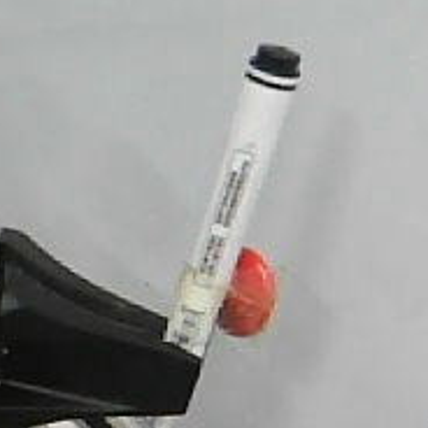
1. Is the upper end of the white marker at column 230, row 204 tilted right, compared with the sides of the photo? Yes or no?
yes
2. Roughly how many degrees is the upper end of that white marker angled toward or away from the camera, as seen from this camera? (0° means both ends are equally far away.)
22° toward the camera
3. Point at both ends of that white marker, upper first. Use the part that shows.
column 280, row 46 and column 184, row 352
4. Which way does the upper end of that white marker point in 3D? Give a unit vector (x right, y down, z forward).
x=0.27, y=-0.89, z=-0.38
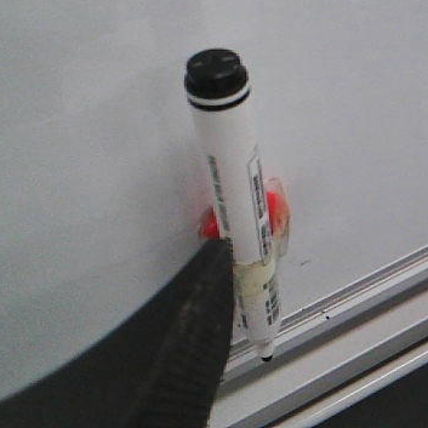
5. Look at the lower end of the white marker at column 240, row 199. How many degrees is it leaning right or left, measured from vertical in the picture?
11° right
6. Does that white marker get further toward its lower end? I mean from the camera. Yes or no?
yes
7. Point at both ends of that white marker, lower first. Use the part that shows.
column 271, row 359 and column 209, row 49
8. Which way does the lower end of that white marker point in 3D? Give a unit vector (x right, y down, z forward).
x=0.18, y=0.68, z=0.71
